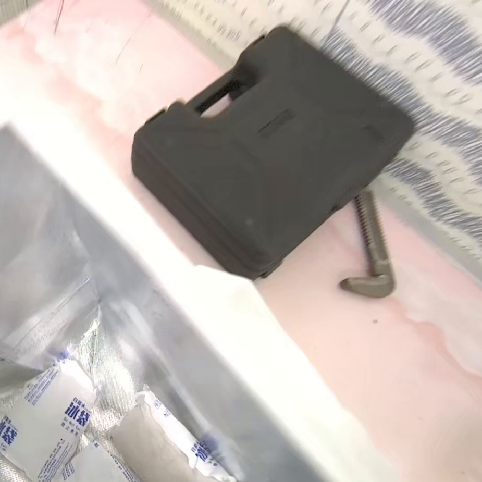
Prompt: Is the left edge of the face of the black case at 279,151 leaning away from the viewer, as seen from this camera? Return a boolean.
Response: False

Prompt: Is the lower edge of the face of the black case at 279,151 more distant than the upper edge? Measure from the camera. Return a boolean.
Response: False

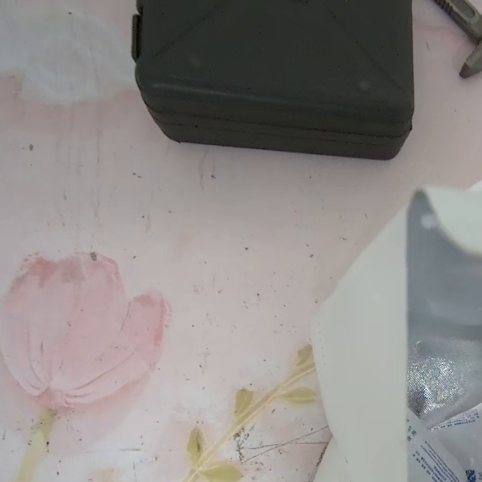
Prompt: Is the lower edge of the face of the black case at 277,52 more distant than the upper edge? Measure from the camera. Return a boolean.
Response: False

